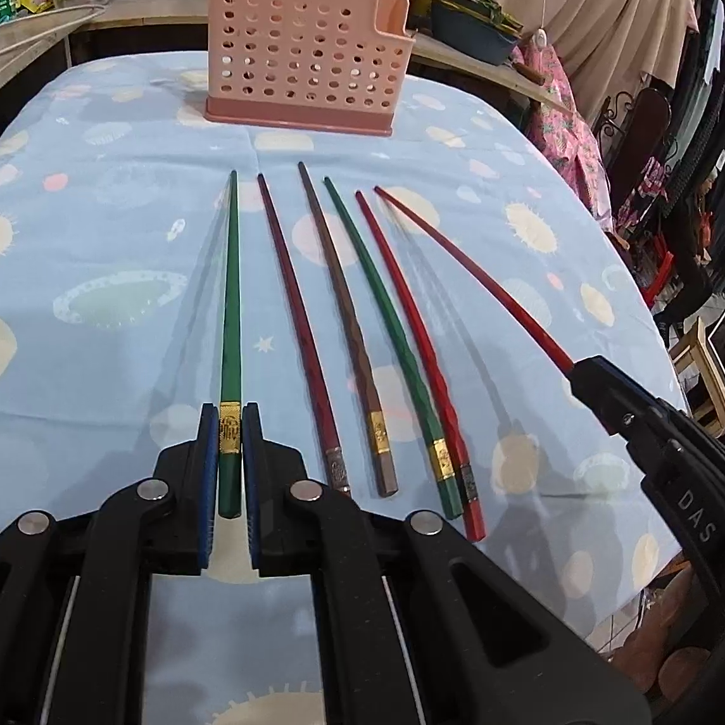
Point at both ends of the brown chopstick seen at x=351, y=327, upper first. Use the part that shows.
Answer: x=299, y=162 and x=388, y=495
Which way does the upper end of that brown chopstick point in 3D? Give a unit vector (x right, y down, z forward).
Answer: x=-0.23, y=-0.88, z=0.42
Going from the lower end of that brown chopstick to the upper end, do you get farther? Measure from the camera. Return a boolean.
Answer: True
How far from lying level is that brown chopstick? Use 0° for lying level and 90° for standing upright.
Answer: 0 deg.
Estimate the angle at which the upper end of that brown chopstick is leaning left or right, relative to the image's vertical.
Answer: Left by 15 deg.
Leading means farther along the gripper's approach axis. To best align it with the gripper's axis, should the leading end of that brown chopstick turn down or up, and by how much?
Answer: Turn it down by 39 deg.
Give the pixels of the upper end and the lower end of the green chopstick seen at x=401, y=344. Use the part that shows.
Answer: x=325, y=178 and x=455, y=518
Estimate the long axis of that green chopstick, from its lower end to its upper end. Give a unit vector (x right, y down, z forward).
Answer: x=-0.30, y=-0.87, z=0.38
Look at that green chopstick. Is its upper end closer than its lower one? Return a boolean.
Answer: False
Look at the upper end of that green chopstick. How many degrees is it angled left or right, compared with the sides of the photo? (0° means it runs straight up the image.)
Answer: Left by 21 deg.
